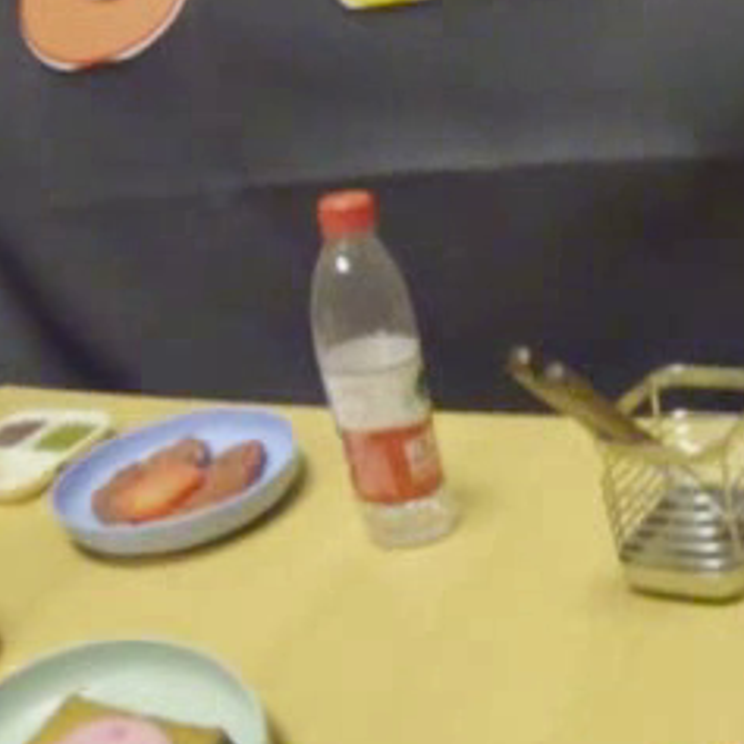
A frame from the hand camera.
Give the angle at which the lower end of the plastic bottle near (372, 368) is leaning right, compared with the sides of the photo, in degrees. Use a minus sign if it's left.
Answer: 12
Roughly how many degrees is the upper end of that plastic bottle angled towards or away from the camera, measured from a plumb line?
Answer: Away from the camera by 5°
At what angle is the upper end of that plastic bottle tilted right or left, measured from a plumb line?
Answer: Right by 2°
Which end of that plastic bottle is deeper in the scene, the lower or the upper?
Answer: The lower end
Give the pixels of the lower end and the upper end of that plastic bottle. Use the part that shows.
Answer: (419, 544) and (343, 190)
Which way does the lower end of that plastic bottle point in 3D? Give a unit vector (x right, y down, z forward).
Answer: (0.19, 0.96, 0.22)
